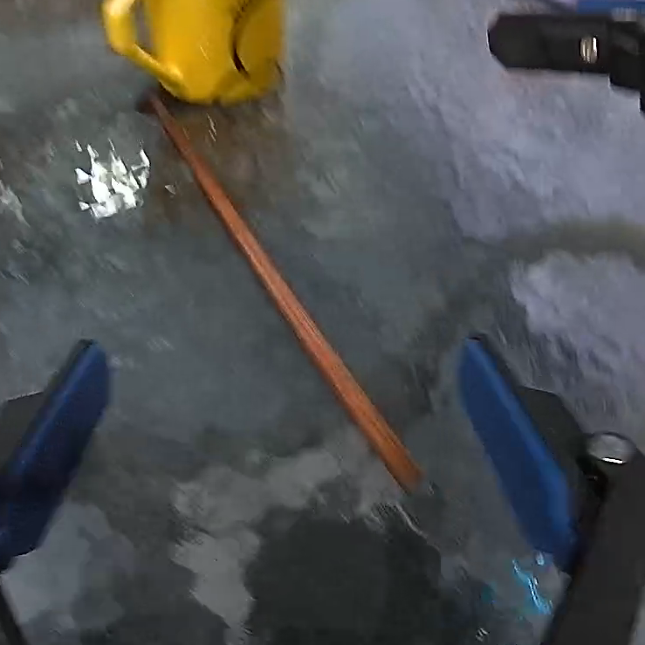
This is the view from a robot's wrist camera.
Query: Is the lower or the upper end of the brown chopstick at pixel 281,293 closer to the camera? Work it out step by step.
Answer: Ends: lower 417,487; upper 151,94
Axis, upper to lower (right, down, forward): (0.51, 0.71, -0.48)
Result: Lower
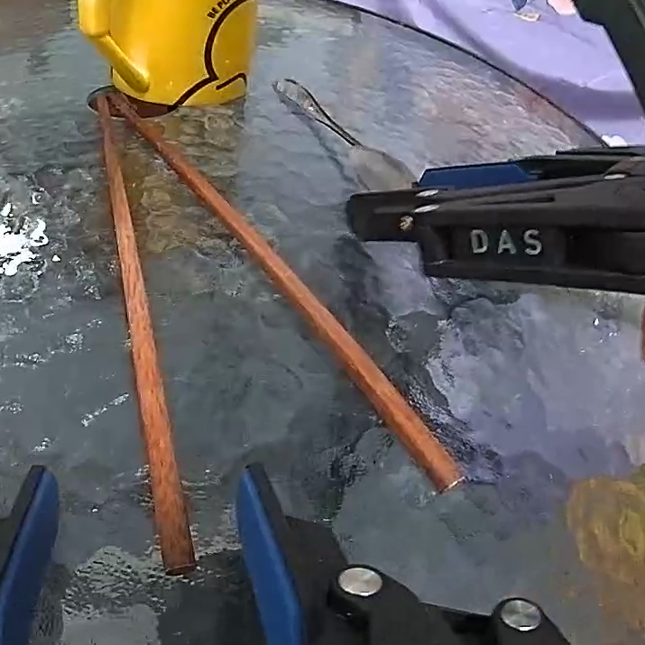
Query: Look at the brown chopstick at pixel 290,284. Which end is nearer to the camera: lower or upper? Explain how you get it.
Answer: Ends: upper 110,94; lower 453,487
Axis, lower to upper (right, down, forward): (-0.58, -0.67, 0.47)
Result: Lower
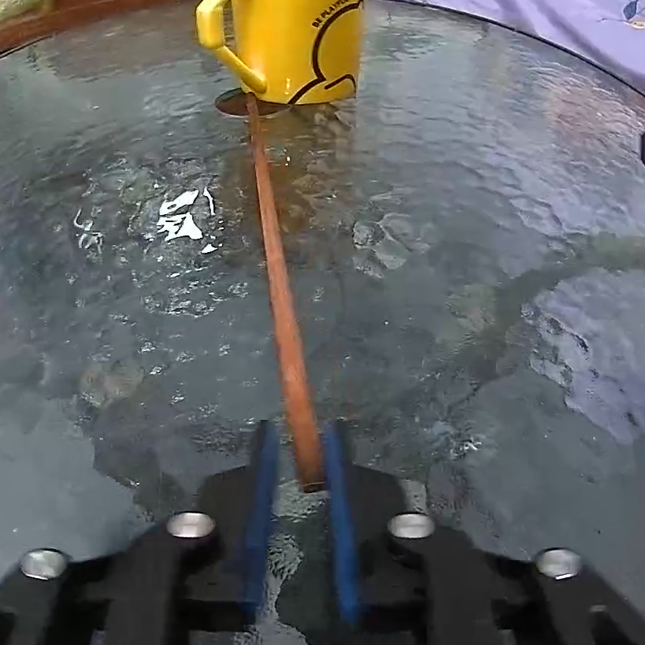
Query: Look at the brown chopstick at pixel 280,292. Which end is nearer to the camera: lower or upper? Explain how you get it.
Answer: Ends: upper 249,94; lower 313,490
Axis, lower to upper (right, down, forward): (-0.17, -0.75, 0.64)
Result: Lower
